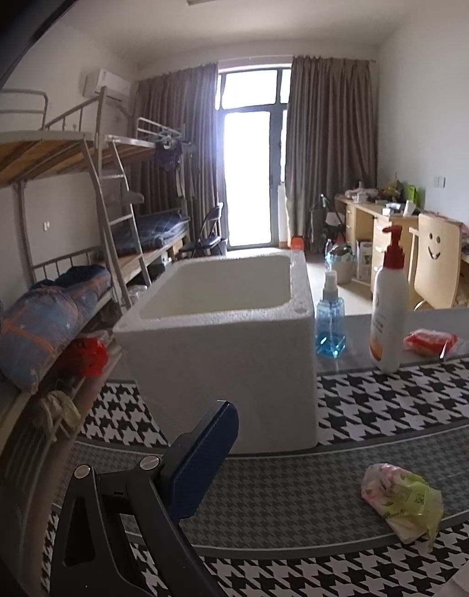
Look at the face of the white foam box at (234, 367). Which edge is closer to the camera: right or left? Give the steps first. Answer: Normal (right, down, forward): (-0.15, 0.43, -0.89)
Result: the right edge
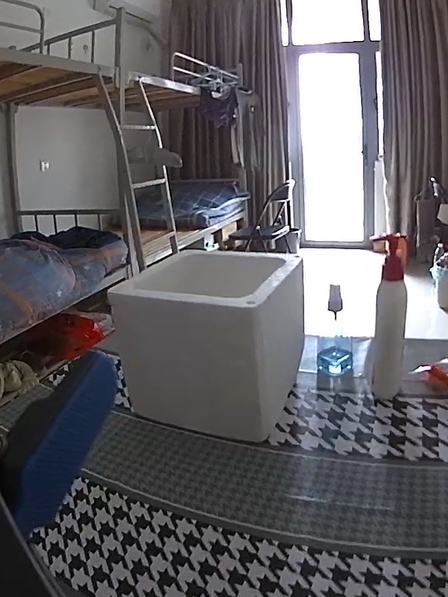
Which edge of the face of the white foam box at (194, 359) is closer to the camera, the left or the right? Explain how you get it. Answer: Normal (right, down, forward): (-0.40, 0.36, -0.84)
Result: the right edge
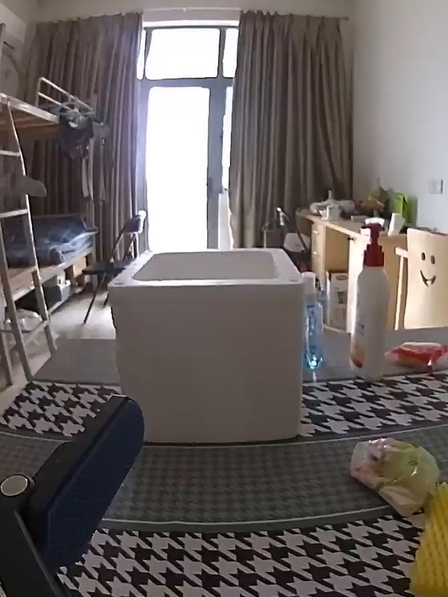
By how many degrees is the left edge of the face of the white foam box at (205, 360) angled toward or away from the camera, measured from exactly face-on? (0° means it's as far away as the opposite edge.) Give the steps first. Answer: Normal (right, down, forward): (-0.01, 0.29, -0.96)
Result: away from the camera by 3°
